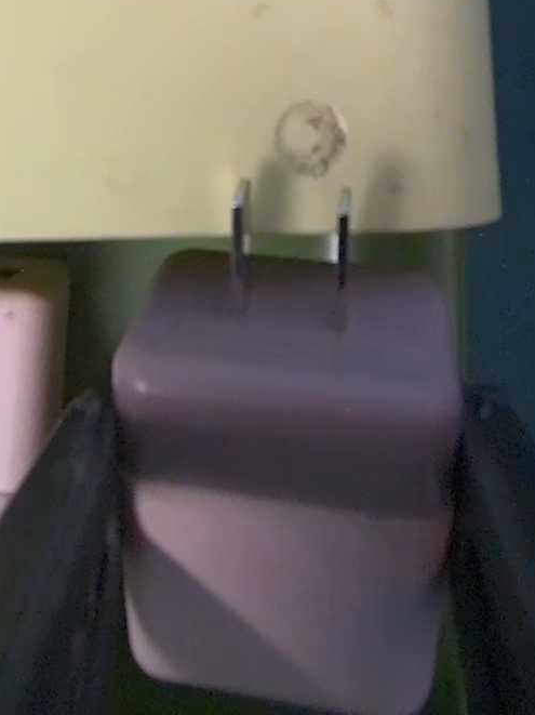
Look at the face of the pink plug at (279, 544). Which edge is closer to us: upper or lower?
upper
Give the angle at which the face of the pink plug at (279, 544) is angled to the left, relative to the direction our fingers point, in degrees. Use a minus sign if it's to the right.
4
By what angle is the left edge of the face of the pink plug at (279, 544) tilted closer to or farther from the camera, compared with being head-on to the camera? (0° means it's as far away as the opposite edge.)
3 degrees farther
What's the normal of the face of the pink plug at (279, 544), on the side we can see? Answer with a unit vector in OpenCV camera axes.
x=-0.05, y=0.39, z=-0.92
